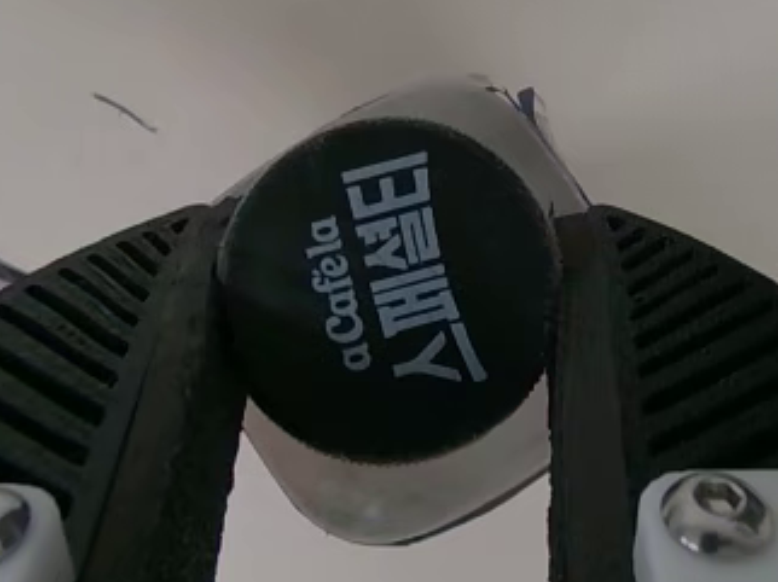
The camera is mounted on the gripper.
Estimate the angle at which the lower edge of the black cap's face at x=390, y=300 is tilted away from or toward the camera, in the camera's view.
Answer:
Away by 8°.
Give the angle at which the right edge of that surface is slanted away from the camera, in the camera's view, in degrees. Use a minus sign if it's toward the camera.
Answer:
-8
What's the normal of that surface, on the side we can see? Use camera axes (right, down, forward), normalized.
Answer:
(-0.14, 0.13, -0.98)
